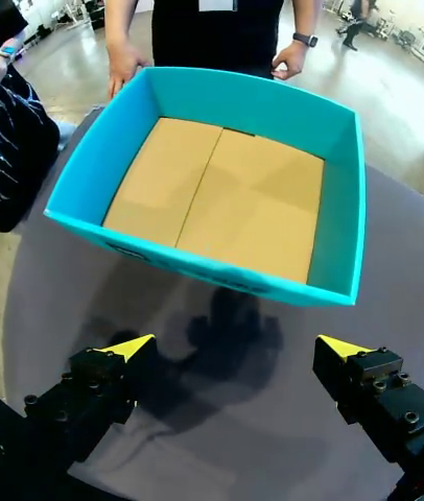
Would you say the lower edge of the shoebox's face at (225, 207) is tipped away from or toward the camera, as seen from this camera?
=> toward
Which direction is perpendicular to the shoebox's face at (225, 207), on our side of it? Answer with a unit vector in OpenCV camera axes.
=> [-0.04, -0.22, -0.97]
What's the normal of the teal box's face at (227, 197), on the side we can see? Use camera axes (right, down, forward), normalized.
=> [-0.04, -0.22, -0.97]
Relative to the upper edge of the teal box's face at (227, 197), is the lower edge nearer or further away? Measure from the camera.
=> nearer
